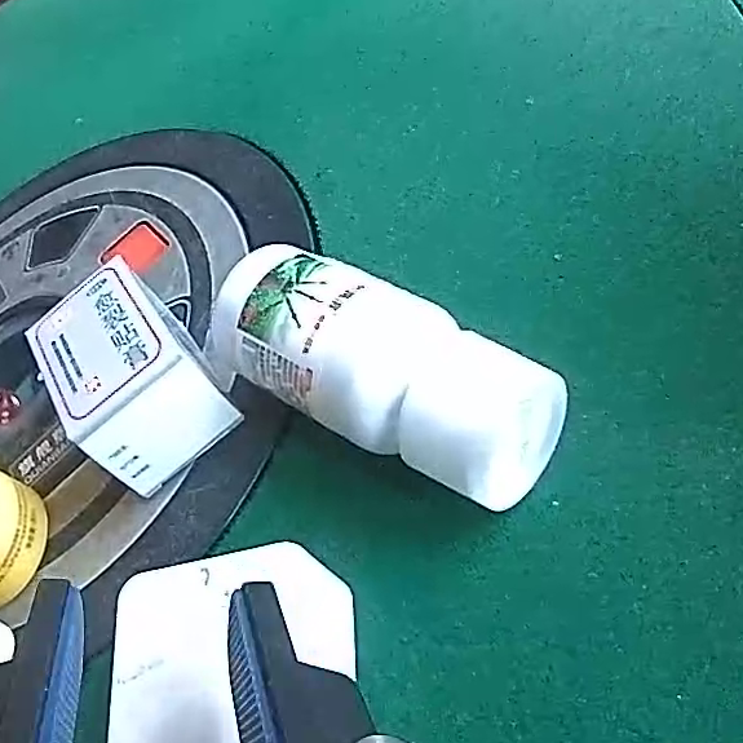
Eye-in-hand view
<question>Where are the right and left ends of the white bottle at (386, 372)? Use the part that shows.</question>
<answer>(548, 462) and (221, 287)</answer>
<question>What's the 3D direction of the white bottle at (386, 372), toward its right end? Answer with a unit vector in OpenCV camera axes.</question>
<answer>[0.77, 0.41, -0.49]</answer>
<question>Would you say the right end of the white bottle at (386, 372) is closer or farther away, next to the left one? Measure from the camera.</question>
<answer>closer</answer>
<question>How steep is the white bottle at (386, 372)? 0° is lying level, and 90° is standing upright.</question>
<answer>7°</answer>
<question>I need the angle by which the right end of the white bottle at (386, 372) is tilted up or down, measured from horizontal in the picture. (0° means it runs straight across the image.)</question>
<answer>down by 28°</answer>
